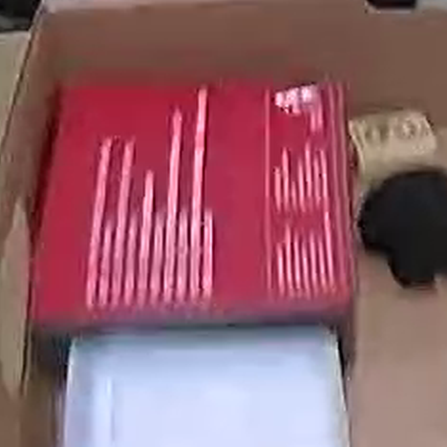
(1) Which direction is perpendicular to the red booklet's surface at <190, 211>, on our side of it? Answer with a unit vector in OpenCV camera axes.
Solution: (-0.08, -0.68, -0.73)
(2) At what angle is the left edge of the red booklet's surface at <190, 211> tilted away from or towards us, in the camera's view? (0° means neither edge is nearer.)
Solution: 8 deg away
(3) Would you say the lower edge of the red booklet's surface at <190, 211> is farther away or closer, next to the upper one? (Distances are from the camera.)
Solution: closer
